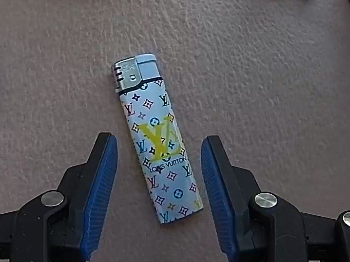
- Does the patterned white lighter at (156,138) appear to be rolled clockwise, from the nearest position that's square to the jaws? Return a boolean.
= false
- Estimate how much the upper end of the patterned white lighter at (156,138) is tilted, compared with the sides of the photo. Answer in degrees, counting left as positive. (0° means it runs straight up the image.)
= 17
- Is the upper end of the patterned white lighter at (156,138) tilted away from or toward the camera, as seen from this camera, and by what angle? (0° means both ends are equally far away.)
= 2 deg away
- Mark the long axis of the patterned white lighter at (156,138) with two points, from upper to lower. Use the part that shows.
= (132,57) and (182,218)
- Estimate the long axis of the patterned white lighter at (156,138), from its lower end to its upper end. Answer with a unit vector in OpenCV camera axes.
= x=-0.30, y=-0.95, z=0.03
